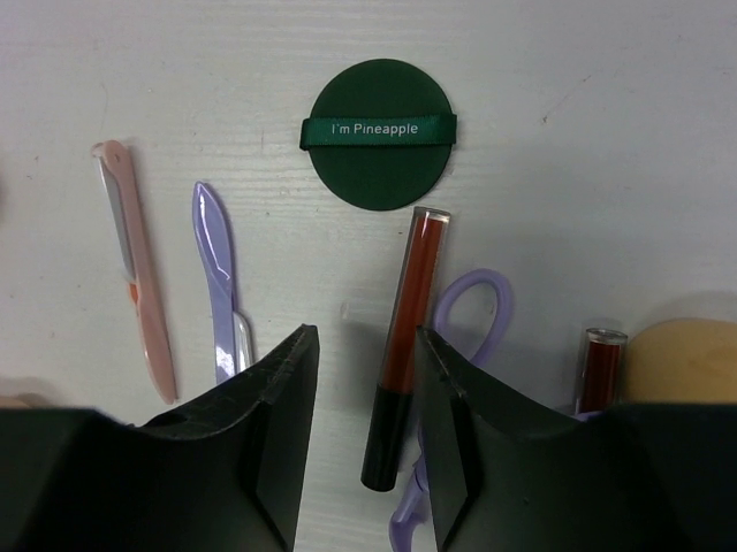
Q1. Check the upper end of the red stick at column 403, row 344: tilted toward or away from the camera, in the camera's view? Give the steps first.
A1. Ends: upper column 429, row 208; lower column 374, row 490
Axis, lower to upper (right, down, forward): x=0.18, y=-0.98, z=-0.10
Result: toward

